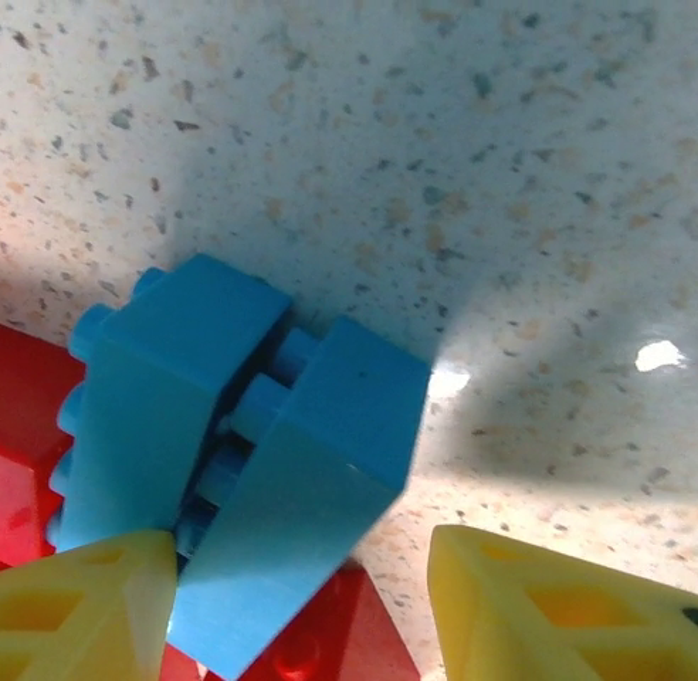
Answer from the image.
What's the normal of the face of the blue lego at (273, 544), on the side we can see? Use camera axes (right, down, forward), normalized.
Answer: [-0.23, 0.44, -0.87]
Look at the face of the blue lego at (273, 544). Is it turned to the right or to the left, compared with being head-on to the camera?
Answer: To the left
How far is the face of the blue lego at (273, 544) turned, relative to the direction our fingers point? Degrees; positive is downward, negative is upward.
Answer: 2
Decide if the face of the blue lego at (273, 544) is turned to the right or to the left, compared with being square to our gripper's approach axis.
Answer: To the left
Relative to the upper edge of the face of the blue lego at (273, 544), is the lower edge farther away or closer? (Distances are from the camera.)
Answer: Farther away
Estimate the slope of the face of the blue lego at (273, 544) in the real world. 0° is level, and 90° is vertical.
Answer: 0 deg
